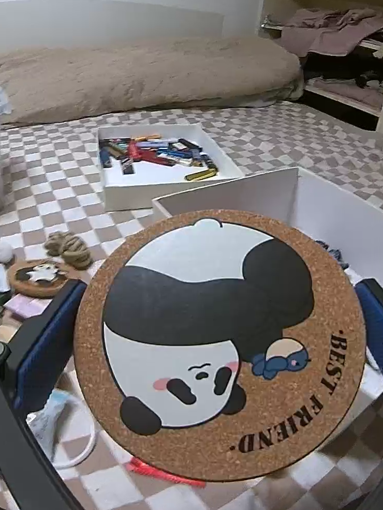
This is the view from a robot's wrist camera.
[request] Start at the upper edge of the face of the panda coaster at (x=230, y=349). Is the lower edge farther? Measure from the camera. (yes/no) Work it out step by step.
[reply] Normal (right, down, forward): (-0.04, -0.48, -0.88)
Result: No.
